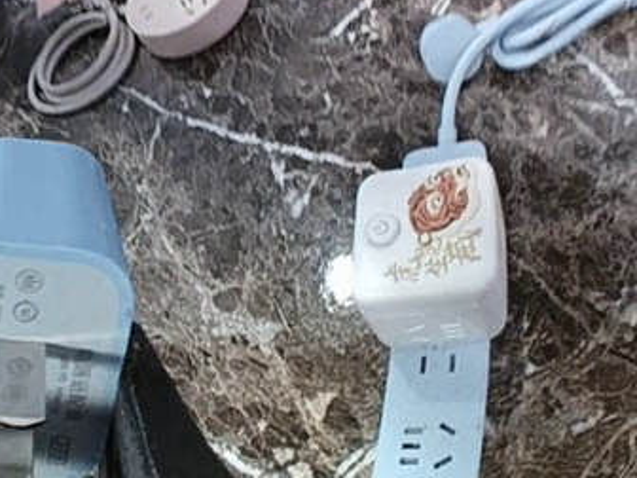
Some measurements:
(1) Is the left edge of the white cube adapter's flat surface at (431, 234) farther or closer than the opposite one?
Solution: Farther
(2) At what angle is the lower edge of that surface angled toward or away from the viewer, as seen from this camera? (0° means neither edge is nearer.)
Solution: 26 deg toward the viewer
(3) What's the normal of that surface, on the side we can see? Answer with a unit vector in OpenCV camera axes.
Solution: x=-0.33, y=-0.44, z=-0.84
